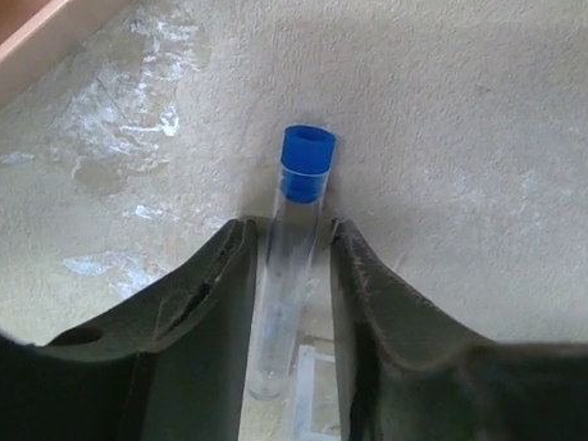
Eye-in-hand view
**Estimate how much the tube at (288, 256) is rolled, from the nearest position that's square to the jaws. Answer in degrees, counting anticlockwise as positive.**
-10

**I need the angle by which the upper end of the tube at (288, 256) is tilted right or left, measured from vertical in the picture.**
right by 10°

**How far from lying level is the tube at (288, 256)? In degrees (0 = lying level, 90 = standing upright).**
5°

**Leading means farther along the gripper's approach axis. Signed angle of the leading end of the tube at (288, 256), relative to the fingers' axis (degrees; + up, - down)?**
67

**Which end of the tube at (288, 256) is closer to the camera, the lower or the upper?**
upper

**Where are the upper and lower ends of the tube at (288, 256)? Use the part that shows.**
(312, 126) and (263, 399)

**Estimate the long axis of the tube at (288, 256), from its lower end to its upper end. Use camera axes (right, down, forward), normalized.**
(0.15, -0.82, -0.55)

